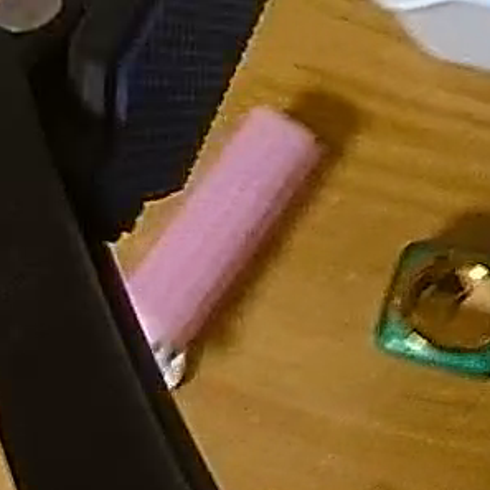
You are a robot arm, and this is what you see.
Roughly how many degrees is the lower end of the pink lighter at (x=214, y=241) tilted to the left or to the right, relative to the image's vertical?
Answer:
Left by 33°.
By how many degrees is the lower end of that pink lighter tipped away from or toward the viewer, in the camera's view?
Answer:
Toward by 2°.
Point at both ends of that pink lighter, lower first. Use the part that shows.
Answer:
(x=135, y=363) and (x=295, y=117)
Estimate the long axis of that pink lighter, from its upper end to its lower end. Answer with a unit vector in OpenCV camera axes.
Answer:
x=-0.53, y=0.85, z=-0.05
